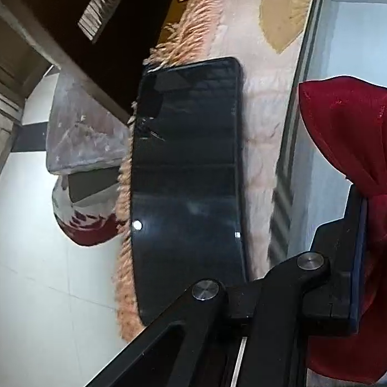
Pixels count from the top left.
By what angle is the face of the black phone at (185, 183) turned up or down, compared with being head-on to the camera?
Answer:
up by 12°
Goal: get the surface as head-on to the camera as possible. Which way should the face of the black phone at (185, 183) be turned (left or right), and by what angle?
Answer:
turn it right by 30°
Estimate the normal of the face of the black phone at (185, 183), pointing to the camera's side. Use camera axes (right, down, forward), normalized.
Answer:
(-0.47, -0.15, -0.87)
